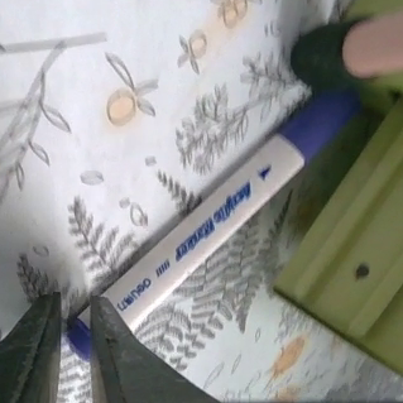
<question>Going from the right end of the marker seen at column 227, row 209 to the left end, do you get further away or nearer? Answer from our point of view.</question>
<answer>nearer</answer>
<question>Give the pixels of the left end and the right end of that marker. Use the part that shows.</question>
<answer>column 116, row 313 and column 351, row 92</answer>
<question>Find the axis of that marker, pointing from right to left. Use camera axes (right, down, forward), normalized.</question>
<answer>(-0.70, 0.66, -0.29)</answer>
